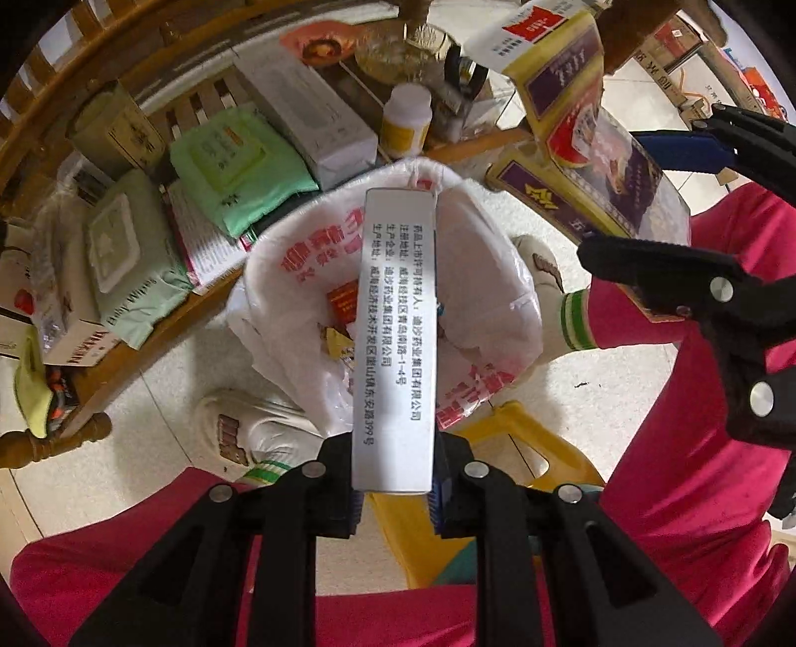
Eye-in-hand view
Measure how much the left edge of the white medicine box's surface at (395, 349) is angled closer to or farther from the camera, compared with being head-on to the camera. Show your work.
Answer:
Normal (right, down, forward): [0.02, -0.21, -0.98]
Result: 1° closer to the camera.
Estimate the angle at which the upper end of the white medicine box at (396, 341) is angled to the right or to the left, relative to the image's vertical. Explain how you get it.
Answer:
Ends: upper (401, 188); lower (390, 494)
Result: 2° to the right.
